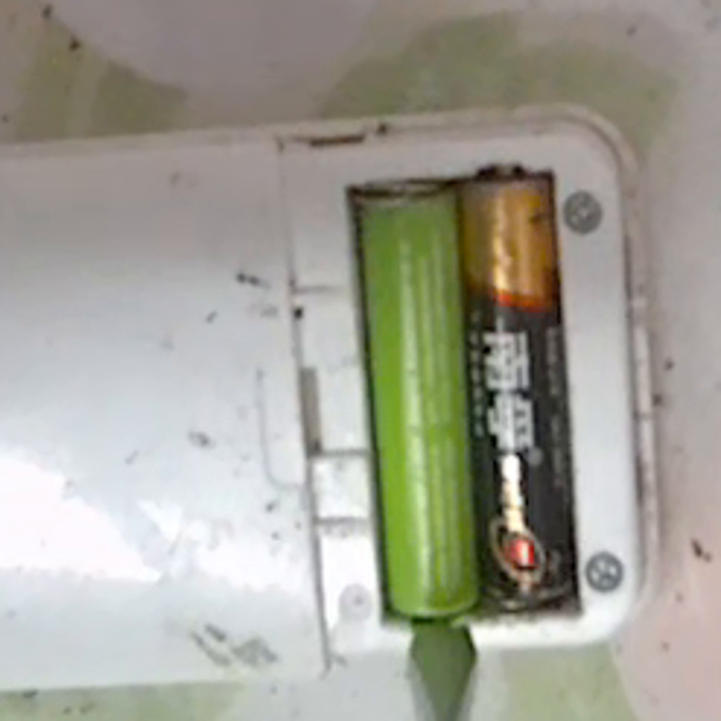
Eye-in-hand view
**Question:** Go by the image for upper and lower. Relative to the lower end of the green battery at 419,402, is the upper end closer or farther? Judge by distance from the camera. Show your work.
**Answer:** Ends: upper 402,185; lower 437,622
Axis, lower to upper (right, down, forward): x=-0.09, y=-0.99, z=-0.13
Result: closer

